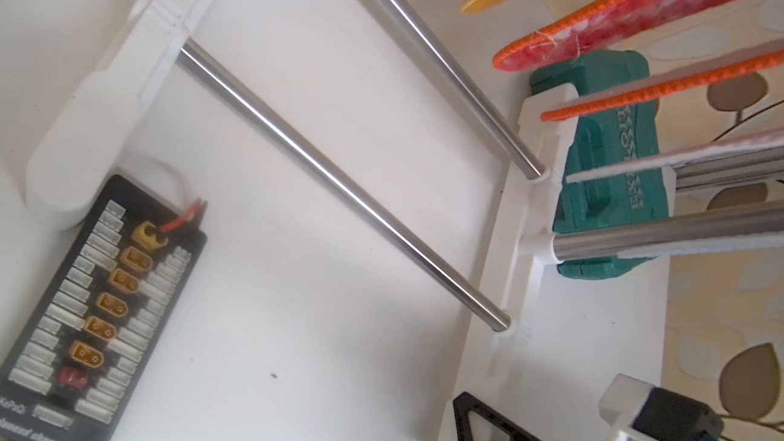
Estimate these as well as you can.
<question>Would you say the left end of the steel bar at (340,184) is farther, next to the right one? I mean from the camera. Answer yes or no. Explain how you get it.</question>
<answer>Ends: left (182,48); right (507,327)
Axis, right to left (right, down, forward): (-0.64, -0.55, -0.54)
Result: No</answer>
